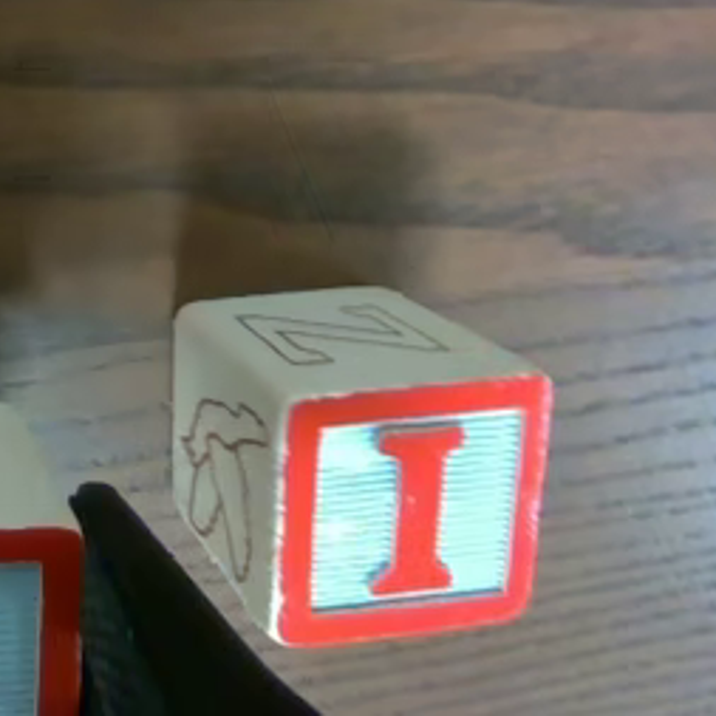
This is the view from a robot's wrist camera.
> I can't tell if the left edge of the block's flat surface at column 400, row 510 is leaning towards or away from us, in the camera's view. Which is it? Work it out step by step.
Normal (right, down, forward): x=0.50, y=0.34, z=-0.80
Result: Towards.
